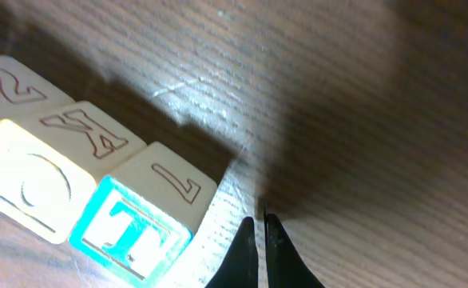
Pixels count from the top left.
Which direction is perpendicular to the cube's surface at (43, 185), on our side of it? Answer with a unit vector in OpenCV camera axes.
x=-0.17, y=0.29, z=-0.94
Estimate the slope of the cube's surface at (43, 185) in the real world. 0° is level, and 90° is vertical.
1 degree.
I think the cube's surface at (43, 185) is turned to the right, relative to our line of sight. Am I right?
No.
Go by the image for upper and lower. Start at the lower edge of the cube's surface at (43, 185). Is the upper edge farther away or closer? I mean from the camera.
Closer.
